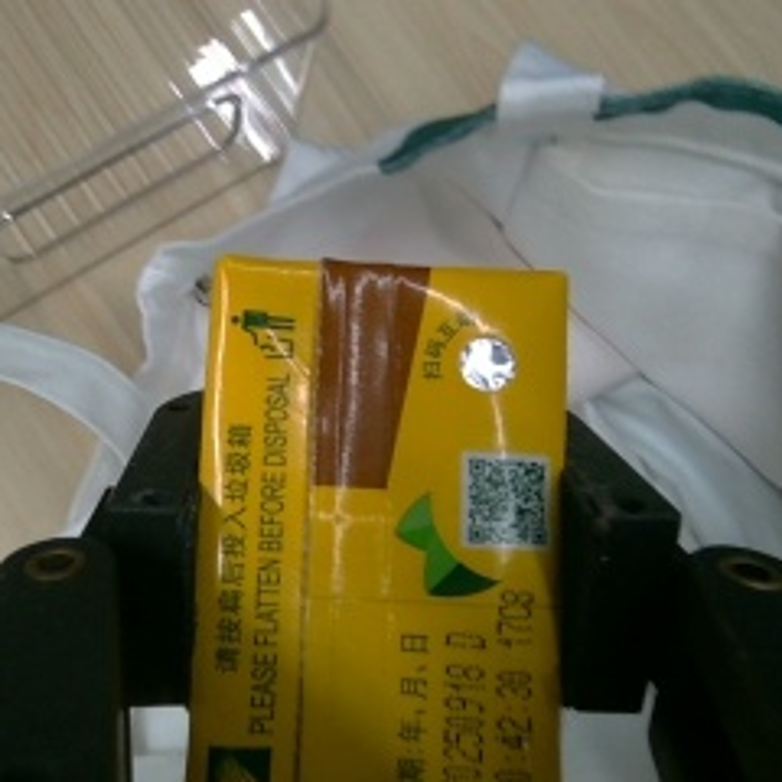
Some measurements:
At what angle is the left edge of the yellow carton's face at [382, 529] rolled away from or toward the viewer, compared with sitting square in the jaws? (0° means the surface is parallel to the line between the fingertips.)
Away by 1 degree

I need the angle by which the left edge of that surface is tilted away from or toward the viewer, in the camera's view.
Toward by 7 degrees

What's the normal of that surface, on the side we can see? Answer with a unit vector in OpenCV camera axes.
[0.14, -0.09, -0.99]

